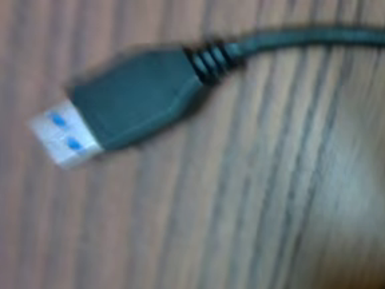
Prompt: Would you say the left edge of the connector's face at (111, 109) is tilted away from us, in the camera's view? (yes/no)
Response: yes

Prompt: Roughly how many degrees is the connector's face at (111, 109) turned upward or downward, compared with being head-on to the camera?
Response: 6° up

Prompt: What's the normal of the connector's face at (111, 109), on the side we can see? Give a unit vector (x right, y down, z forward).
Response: [-0.47, -0.04, -0.88]

